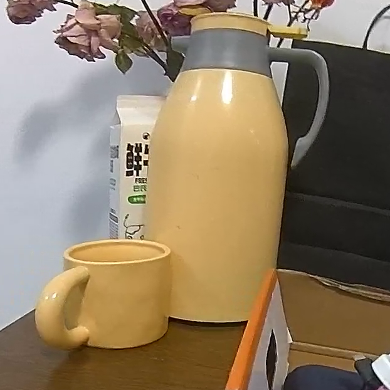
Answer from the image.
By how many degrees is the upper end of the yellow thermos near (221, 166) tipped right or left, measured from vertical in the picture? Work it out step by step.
Ends: upper (222, 12); lower (222, 323)
Result: 0°

